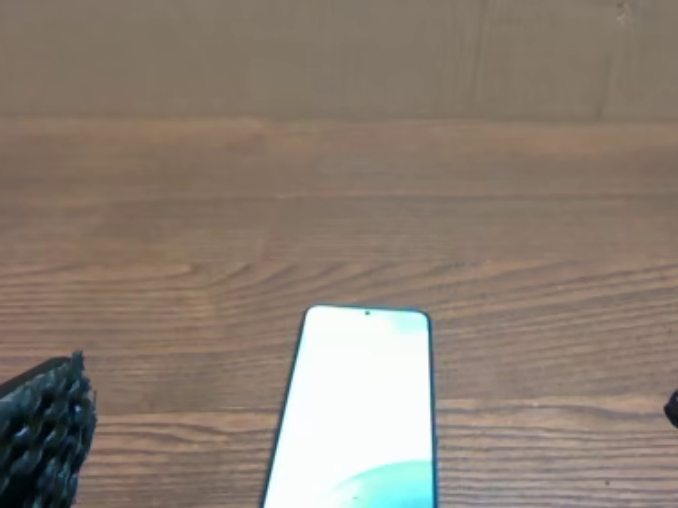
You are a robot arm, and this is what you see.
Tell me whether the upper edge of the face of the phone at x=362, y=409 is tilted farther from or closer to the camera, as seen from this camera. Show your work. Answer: Normal (right, down, forward): [0.00, -0.81, -0.58]
Result: farther
